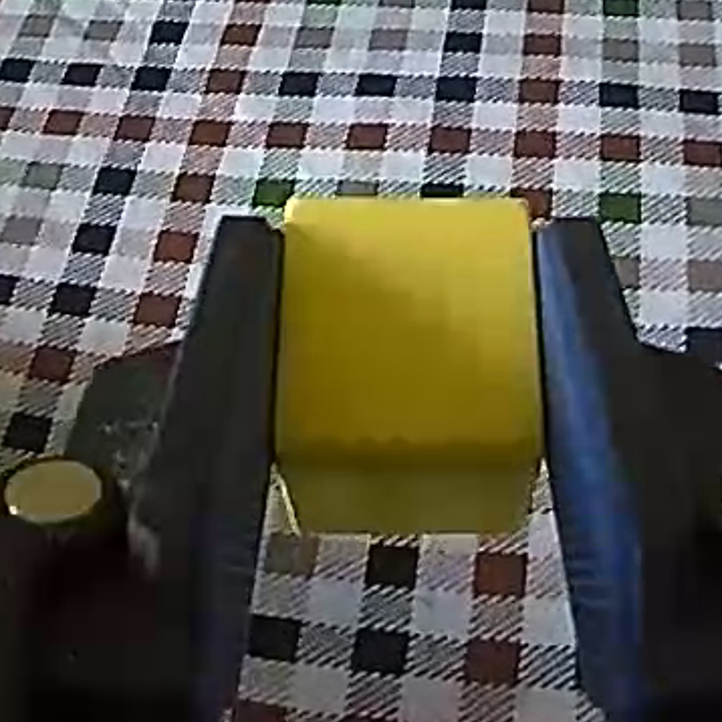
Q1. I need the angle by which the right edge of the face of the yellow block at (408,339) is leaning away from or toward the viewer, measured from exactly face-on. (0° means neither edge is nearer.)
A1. 1° toward

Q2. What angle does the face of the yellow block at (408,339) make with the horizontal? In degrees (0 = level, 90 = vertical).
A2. 13°

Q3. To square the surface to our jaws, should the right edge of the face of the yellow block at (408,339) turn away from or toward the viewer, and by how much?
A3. Turn it 2° away from the viewer

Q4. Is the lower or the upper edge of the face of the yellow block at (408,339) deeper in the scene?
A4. Upper

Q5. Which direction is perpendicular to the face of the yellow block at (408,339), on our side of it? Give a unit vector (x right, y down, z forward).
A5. [-0.05, -0.32, -0.95]

